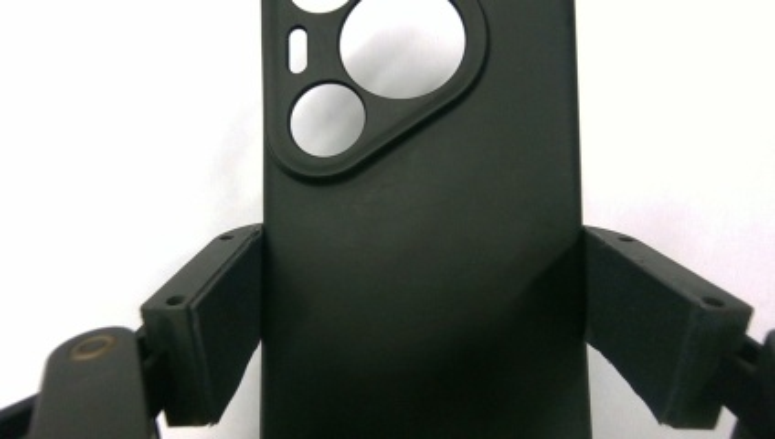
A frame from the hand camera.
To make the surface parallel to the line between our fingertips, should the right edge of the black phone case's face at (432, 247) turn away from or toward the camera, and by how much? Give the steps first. Normal (right, down, forward): (0.02, -0.03, -1.00)
Line between the fingertips: (1.00, 0.00, 0.00)
Result: Turn it toward the camera by 1°
